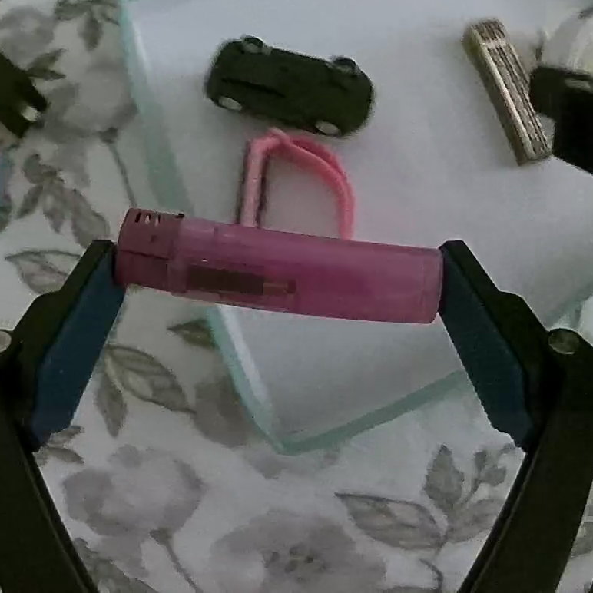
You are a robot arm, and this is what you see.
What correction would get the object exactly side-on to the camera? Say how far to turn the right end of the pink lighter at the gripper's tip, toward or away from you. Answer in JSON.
{"turn": "toward", "degrees": 2}
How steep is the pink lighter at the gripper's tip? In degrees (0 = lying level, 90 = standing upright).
3 degrees
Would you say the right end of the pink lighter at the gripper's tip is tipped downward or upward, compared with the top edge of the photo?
Down
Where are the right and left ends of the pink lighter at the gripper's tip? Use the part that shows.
column 441, row 293 and column 116, row 243
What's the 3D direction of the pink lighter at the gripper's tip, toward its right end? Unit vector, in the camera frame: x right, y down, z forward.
x=0.99, y=0.15, z=0.07
